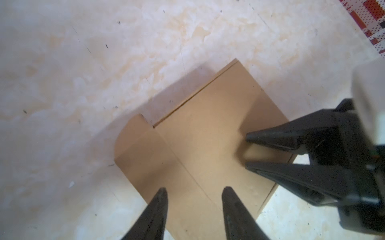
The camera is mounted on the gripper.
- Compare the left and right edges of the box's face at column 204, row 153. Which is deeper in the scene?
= the right edge
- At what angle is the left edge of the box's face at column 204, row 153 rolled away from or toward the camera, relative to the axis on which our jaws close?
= 14° toward the camera
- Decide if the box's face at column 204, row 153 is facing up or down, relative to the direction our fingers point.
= up
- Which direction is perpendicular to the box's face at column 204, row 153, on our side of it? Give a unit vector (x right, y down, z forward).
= x=0.23, y=-0.23, z=-0.95
